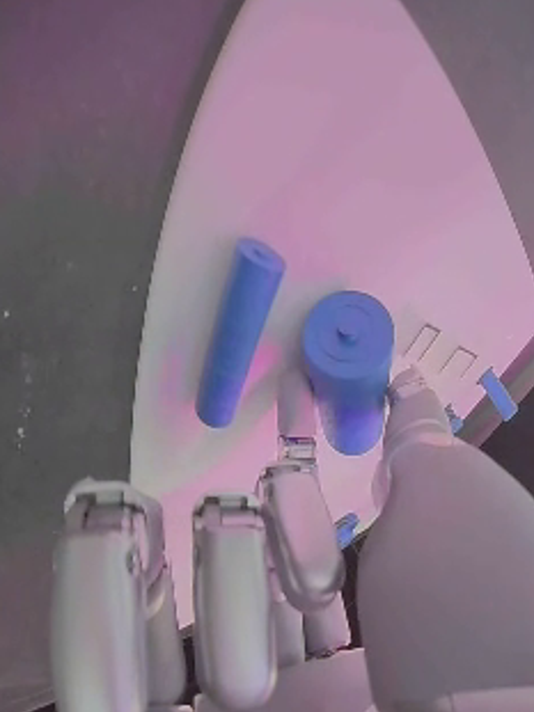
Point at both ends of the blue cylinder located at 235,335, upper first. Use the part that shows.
265,245 and 211,426
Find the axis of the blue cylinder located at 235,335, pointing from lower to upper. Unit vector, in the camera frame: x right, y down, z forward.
x=0.35, y=-0.79, z=-0.51
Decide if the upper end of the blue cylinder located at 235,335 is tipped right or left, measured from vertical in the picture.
right
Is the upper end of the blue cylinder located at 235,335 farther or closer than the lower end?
closer
